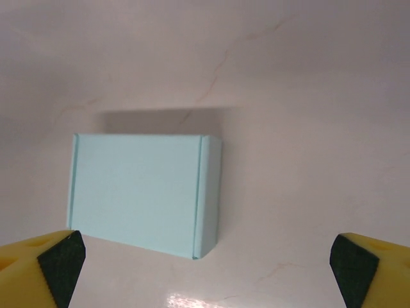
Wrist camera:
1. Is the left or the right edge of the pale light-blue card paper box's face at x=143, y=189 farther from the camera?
Left
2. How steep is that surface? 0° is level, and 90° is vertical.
0 degrees
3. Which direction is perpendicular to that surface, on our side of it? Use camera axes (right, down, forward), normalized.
[-0.38, -0.08, -0.92]
